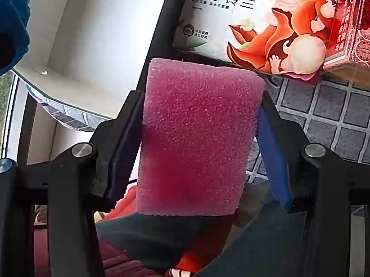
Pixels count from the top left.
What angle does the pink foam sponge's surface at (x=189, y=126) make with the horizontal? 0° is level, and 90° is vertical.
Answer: 18 deg.
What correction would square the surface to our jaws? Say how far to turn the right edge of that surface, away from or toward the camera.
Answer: Turn it toward the camera by 4 deg.
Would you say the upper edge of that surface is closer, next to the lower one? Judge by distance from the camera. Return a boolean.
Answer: True
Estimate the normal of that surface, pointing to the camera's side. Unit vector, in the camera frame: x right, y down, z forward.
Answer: (0.02, 0.32, -0.95)
